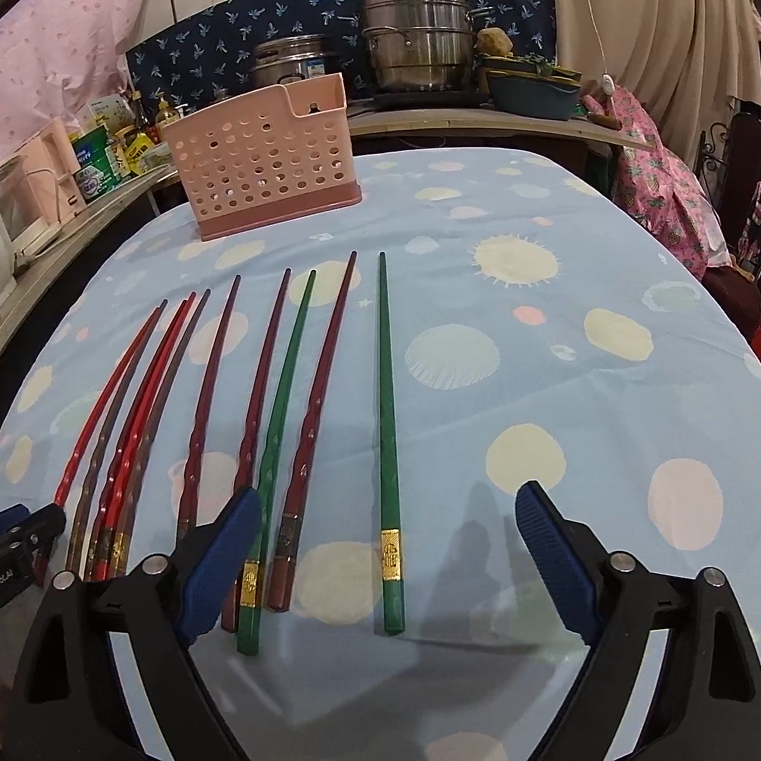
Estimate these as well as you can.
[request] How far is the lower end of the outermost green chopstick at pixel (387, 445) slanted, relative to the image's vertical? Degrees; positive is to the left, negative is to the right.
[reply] -2
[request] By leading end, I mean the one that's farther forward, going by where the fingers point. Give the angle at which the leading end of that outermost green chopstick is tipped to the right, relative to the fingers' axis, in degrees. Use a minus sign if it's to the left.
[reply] -2
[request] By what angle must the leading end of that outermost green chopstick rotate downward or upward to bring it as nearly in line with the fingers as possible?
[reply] turn it downward by 36°
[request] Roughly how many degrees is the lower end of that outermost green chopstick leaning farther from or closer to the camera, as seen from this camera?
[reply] closer to the camera by 43°
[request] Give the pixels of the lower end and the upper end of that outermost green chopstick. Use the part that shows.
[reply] (394, 635) and (381, 252)
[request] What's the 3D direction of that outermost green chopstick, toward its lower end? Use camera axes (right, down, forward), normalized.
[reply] (0.02, 0.75, -0.66)
